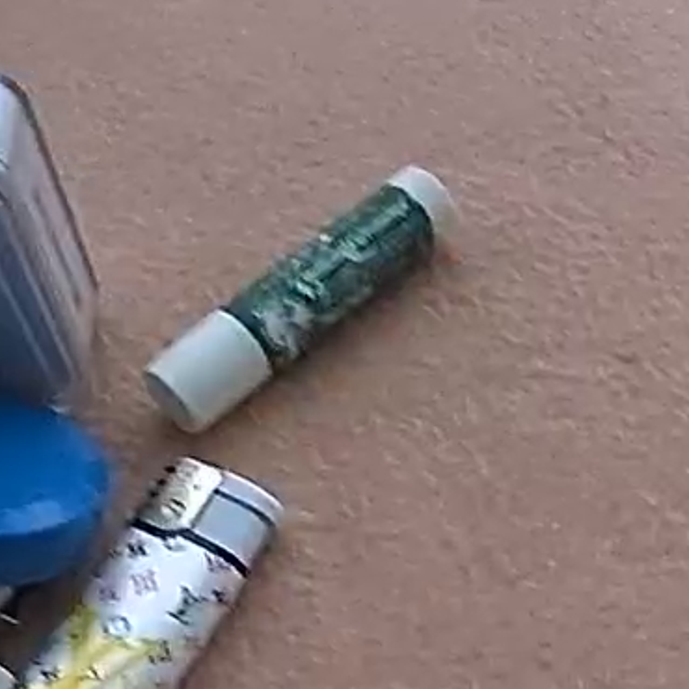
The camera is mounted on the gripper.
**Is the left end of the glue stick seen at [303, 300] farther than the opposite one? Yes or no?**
No

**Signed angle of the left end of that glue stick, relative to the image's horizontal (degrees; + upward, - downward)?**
-38

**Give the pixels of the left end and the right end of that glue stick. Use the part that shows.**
[161, 414] and [446, 189]

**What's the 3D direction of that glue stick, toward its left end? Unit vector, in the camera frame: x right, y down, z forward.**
x=-0.71, y=0.59, z=-0.39

